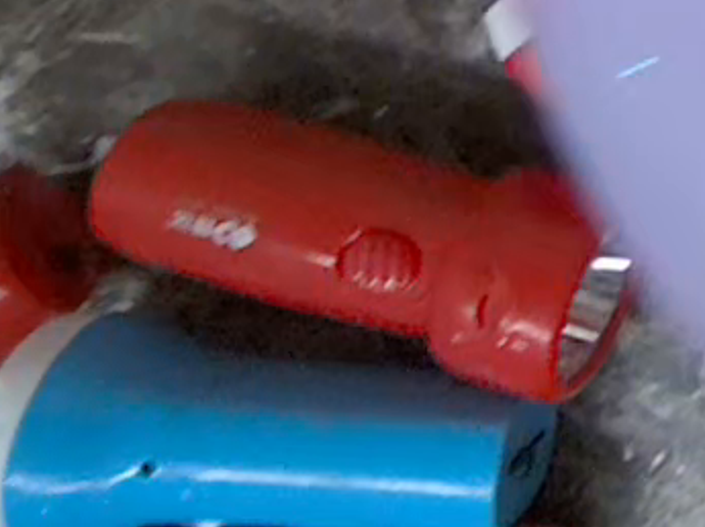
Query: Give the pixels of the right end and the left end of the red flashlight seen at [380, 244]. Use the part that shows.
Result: [620, 324] and [109, 155]
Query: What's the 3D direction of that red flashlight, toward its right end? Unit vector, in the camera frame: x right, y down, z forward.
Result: (0.82, 0.35, -0.46)
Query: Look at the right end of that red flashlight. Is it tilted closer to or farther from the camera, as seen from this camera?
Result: closer to the camera
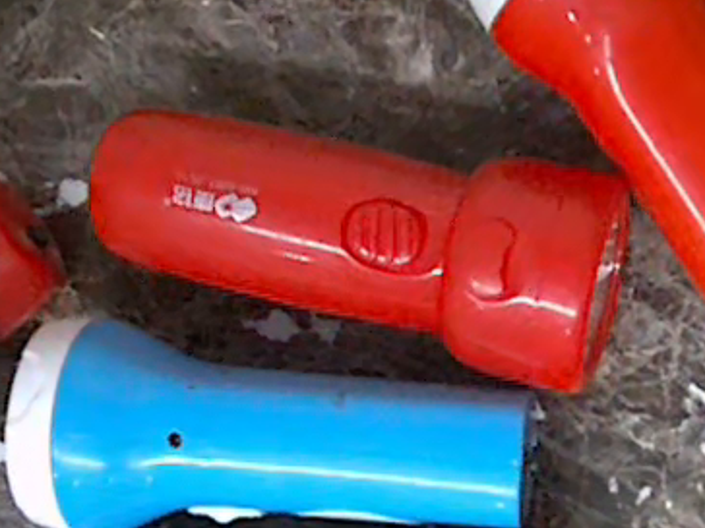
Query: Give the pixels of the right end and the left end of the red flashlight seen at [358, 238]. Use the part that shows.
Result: [617, 303] and [89, 170]
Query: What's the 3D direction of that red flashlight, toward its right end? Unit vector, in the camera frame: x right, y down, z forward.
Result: (0.91, 0.22, -0.34)
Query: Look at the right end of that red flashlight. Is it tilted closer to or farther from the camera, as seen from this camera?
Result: closer to the camera
